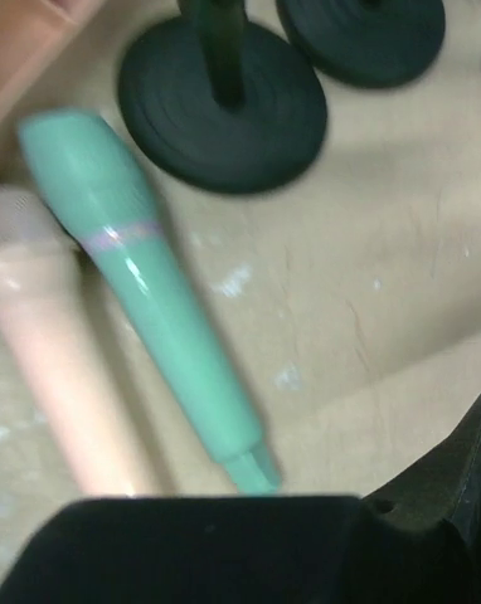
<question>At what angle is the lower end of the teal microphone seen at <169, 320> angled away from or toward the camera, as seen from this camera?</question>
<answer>1 degree away</answer>
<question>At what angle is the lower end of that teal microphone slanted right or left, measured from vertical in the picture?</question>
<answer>30 degrees right</answer>
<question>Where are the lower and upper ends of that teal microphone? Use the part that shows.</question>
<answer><267, 494> and <50, 112></answer>
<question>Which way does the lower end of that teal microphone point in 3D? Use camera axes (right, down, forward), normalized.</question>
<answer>(0.42, 0.91, 0.03)</answer>
